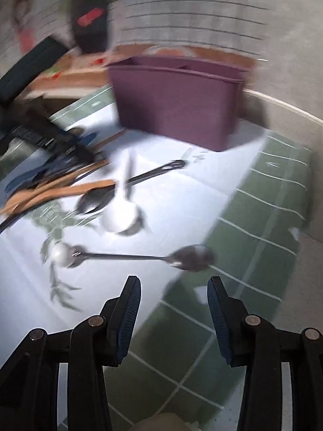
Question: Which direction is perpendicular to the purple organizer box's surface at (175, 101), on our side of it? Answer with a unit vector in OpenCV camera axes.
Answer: (-0.47, 0.75, -0.47)

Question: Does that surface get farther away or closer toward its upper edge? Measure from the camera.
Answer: closer

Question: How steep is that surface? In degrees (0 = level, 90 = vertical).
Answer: 87 degrees

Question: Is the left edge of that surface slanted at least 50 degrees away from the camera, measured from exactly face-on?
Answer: no

